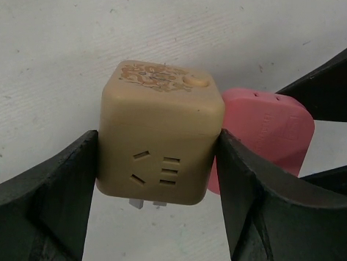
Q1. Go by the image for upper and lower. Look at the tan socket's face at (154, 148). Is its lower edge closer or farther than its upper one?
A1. Farther

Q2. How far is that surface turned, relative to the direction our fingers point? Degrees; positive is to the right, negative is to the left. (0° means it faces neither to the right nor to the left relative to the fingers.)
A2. 0

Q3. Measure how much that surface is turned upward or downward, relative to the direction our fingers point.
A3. 29° upward

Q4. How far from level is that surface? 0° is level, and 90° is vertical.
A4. 25°

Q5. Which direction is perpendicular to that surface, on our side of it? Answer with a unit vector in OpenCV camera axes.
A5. x=0.02, y=0.46, z=-0.89

